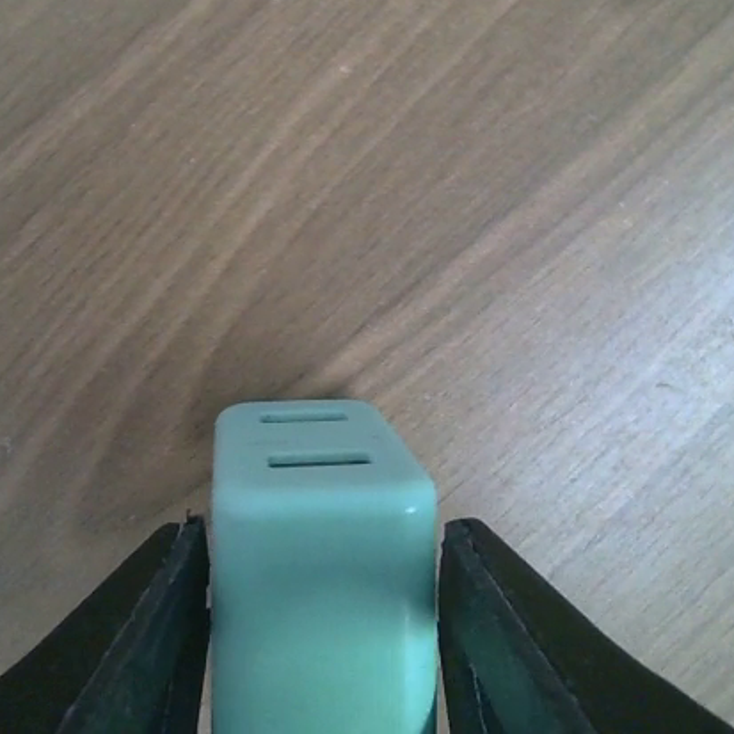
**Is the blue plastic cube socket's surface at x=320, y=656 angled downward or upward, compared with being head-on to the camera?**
Downward.

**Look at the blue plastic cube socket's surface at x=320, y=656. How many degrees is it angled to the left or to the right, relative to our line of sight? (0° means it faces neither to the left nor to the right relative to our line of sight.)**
To the right by 7 degrees.

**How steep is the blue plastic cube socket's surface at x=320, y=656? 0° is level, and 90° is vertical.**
3 degrees.

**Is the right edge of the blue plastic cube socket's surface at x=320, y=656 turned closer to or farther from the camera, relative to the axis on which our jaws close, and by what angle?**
Farther from the camera by 6 degrees.

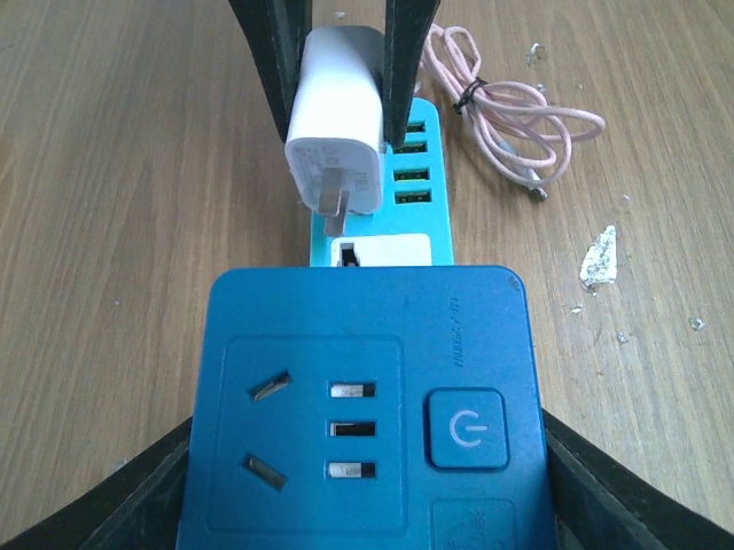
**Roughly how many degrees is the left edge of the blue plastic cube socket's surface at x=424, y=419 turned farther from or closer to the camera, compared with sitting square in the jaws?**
Farther from the camera by 2 degrees.

